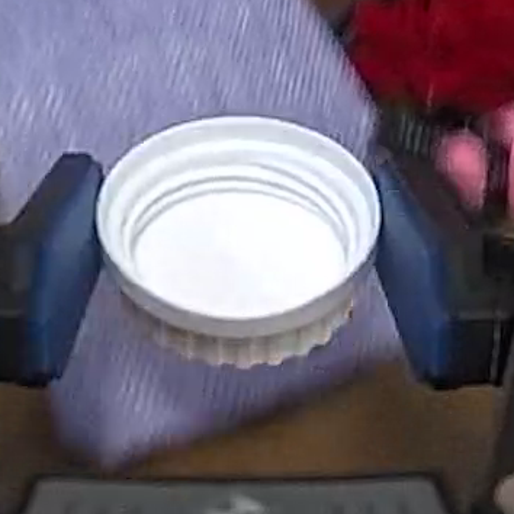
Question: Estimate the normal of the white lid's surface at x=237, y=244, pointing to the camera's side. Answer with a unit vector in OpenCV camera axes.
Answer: [0.02, -0.40, -0.91]

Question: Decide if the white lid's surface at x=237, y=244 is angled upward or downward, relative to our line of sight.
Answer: Up.

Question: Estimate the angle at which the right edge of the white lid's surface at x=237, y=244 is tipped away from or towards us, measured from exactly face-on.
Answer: 0°.

